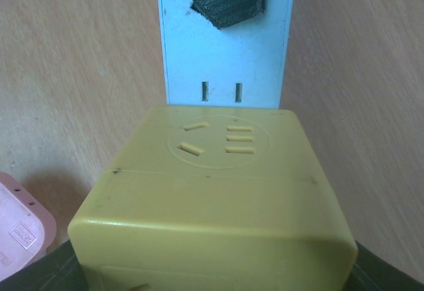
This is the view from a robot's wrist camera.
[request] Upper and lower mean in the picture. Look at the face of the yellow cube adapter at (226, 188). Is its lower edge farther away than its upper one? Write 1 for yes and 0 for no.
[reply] 0
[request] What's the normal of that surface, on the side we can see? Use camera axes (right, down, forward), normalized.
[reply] x=0.02, y=-0.85, z=-0.53
